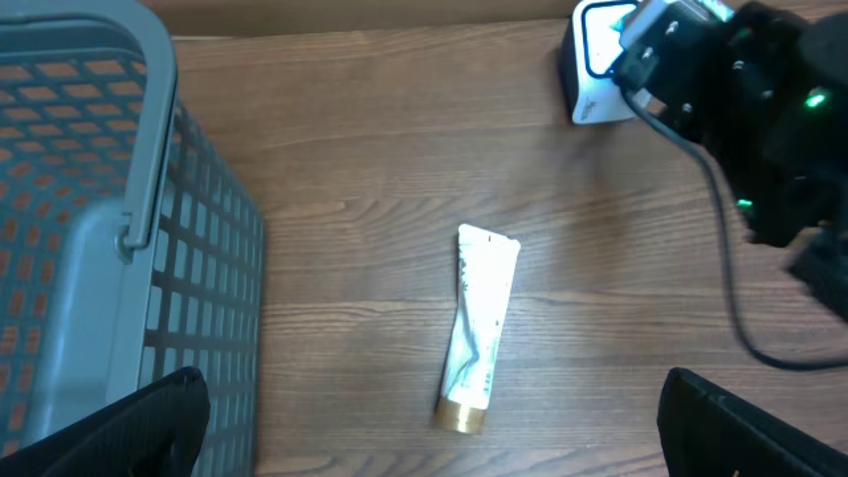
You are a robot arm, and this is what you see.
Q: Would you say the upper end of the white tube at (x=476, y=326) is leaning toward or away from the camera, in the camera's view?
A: away
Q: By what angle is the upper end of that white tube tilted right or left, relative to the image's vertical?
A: right by 10 degrees
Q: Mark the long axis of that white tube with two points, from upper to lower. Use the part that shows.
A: (x=493, y=228) and (x=458, y=430)
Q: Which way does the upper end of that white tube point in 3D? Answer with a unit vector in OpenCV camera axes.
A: (0.21, -0.92, 0.33)
